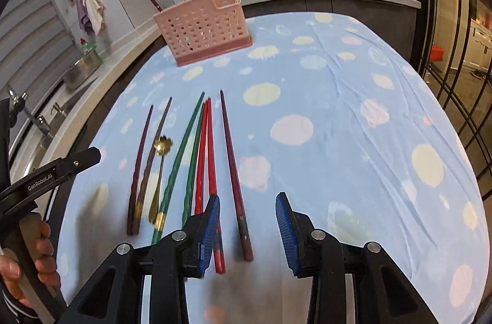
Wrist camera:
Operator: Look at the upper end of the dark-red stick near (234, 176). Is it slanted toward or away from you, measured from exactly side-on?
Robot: Away
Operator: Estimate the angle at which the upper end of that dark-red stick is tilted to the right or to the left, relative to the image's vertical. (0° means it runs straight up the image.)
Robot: Left by 9°
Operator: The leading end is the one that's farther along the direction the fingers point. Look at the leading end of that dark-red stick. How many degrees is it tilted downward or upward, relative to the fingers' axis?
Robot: Up by 37°
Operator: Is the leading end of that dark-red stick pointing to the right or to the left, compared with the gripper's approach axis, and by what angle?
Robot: Left by 12°
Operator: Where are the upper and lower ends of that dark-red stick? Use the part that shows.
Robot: (221, 90) and (249, 262)
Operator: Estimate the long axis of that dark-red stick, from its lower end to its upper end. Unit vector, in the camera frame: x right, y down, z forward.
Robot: (-0.17, -0.81, 0.56)
